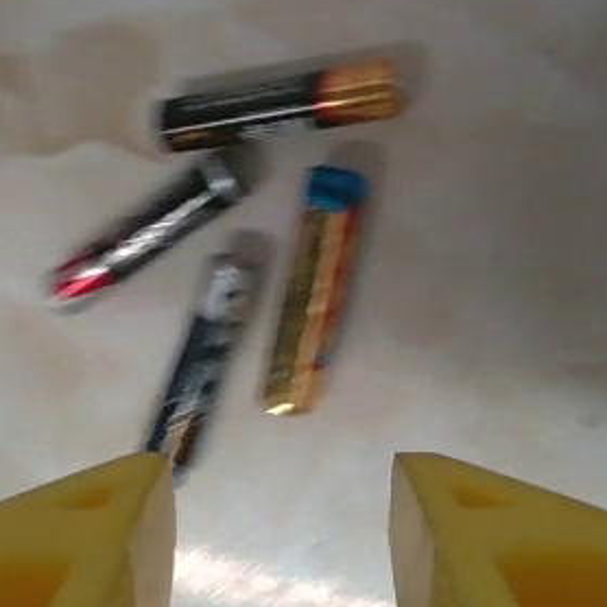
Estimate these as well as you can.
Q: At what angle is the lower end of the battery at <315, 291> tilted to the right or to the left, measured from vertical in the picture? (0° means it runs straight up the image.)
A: left by 13 degrees
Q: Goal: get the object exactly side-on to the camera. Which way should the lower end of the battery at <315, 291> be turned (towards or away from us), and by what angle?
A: turn it towards us by 13 degrees
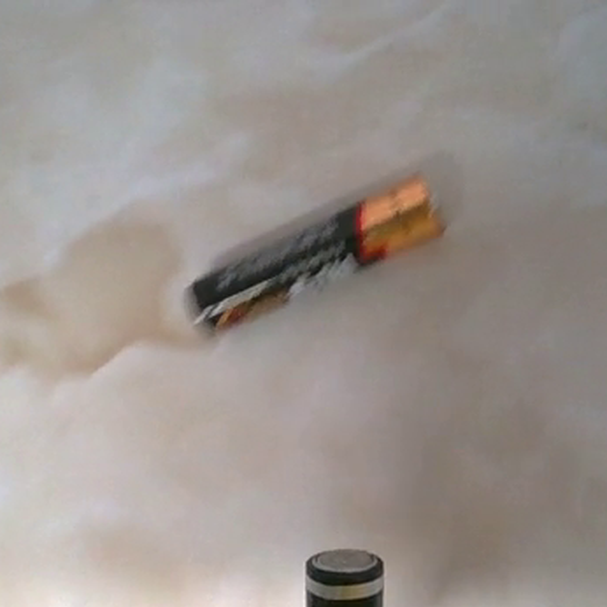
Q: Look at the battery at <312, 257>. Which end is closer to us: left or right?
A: right
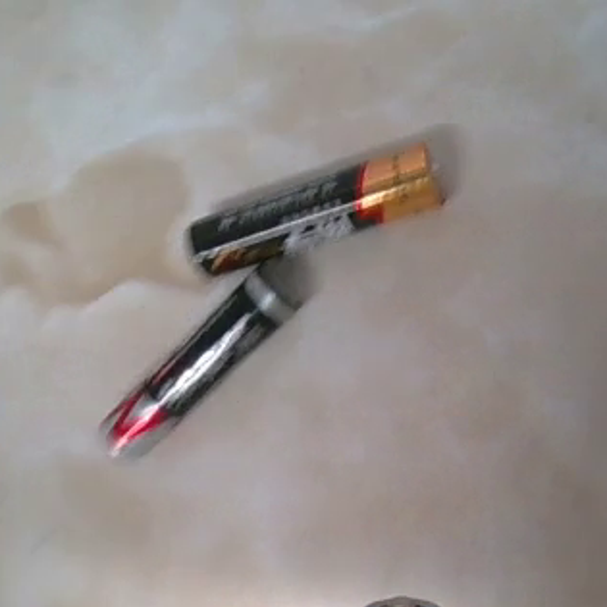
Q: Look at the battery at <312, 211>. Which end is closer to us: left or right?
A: right
